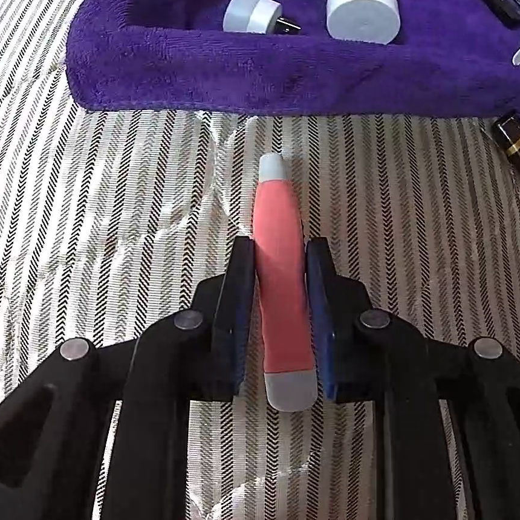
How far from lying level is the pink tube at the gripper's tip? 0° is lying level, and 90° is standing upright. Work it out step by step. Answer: Ends: upper 271,154; lower 295,411
Axis, lower to upper (right, down, forward): [-0.07, -0.99, 0.15]
Up: [0.08, -0.16, -0.98]
Result: 0°
